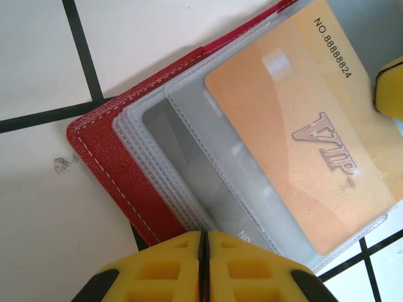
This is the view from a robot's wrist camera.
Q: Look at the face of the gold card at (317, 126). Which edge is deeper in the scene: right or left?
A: The right edge
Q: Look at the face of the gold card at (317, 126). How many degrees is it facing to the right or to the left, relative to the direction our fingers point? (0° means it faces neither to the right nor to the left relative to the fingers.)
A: 11 degrees to the right
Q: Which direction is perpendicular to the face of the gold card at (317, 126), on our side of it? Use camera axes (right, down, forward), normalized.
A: [0.17, 0.03, -0.98]
